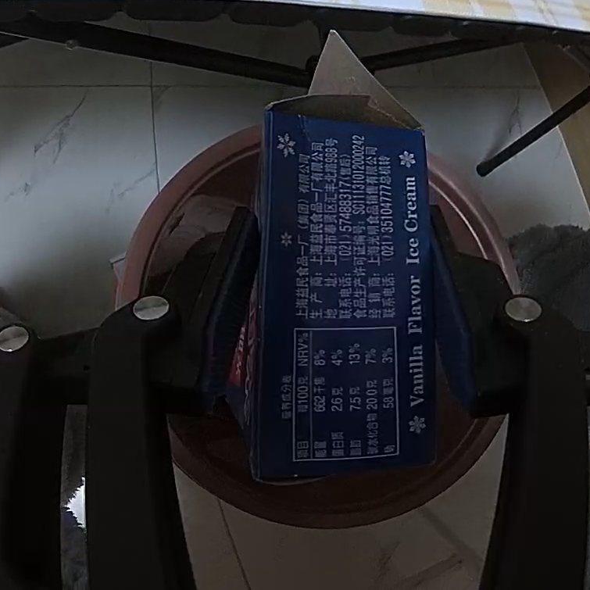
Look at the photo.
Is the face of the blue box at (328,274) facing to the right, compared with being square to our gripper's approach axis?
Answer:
Yes
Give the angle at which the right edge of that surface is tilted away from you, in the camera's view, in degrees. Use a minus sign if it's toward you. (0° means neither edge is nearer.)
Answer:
11
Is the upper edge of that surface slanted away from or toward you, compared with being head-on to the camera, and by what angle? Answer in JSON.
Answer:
{"direction": "away", "degrees": 4}
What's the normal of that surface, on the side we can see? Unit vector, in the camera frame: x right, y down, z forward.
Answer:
(0.13, -0.03, -0.99)
